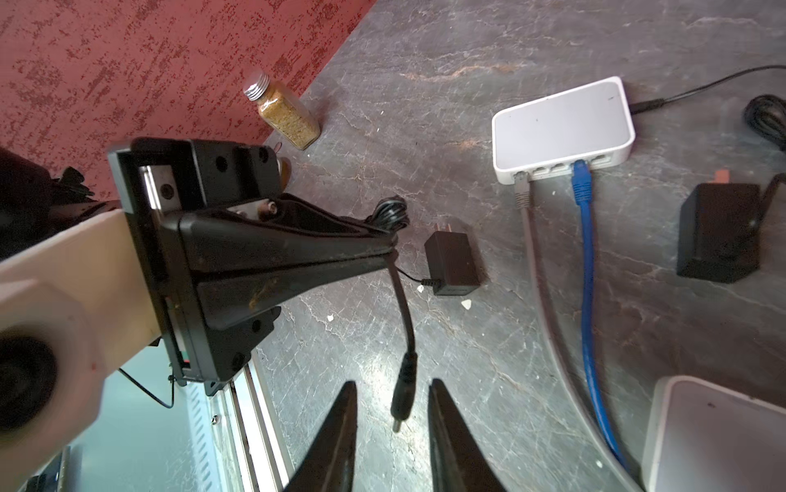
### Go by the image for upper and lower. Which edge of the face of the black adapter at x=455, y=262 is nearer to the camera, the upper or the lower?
lower

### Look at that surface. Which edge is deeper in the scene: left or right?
right

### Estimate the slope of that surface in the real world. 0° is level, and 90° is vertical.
54°

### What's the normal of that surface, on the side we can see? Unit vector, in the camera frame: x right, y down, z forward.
x=0.45, y=-0.41, z=-0.79

